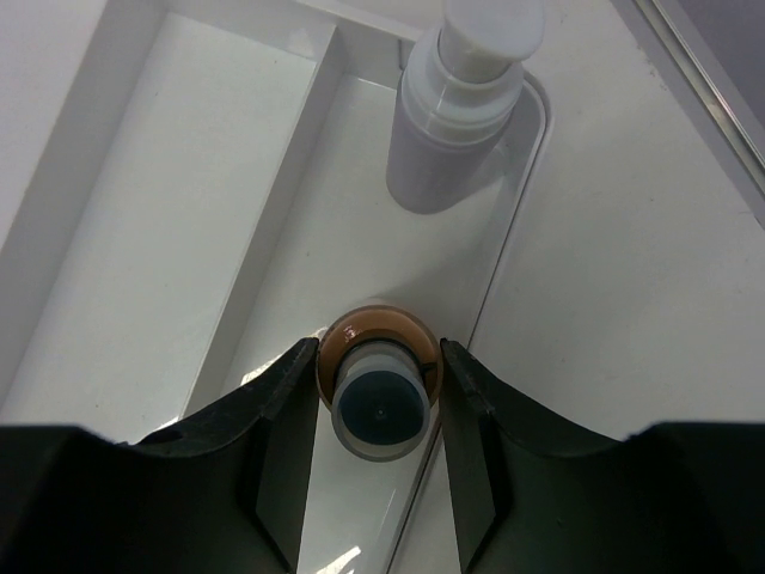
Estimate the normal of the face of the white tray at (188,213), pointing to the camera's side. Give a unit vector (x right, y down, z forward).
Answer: (0.01, -0.06, -1.00)
